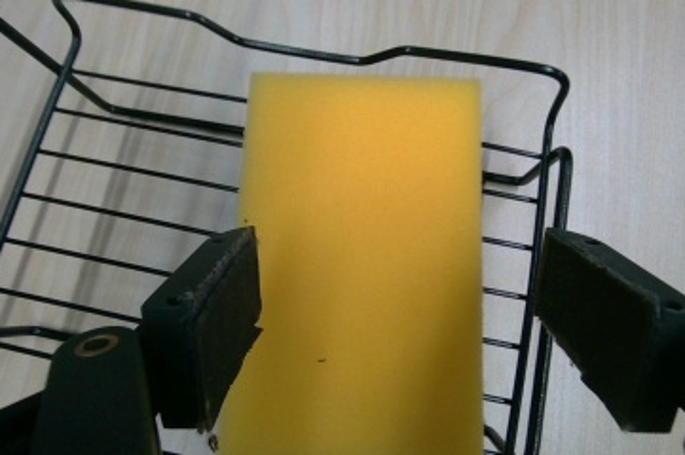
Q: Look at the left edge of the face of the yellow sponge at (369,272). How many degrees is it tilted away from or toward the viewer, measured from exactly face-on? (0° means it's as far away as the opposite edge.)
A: 0°
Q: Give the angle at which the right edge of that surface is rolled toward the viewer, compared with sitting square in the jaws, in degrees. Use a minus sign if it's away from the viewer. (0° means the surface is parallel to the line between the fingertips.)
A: 1
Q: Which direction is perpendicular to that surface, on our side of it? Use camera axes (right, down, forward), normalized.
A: (-0.06, -0.17, -0.98)
